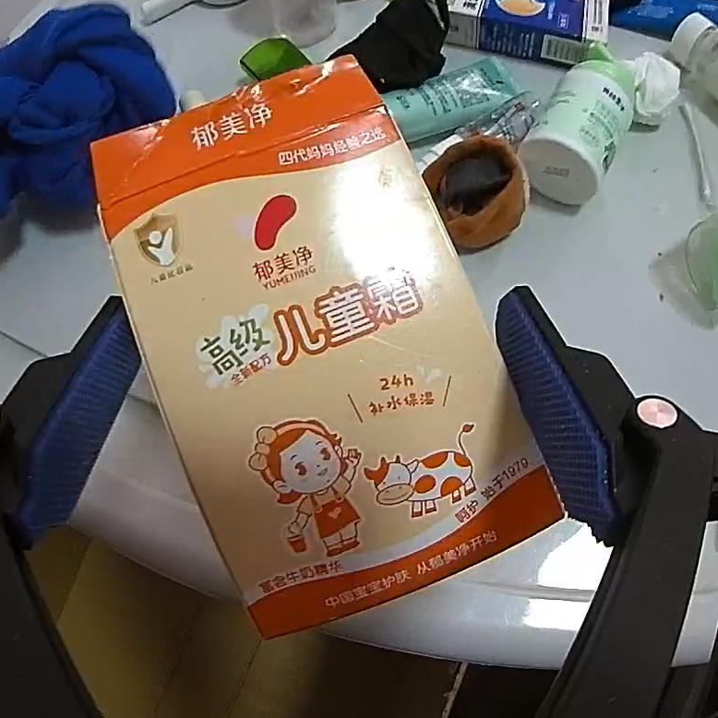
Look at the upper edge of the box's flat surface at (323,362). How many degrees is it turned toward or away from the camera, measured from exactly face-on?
2 degrees away
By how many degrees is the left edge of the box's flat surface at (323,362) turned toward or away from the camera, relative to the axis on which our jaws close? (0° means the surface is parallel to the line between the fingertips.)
1 degree away
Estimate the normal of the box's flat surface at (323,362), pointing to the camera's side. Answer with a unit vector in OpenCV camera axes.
(0.05, -0.04, -1.00)
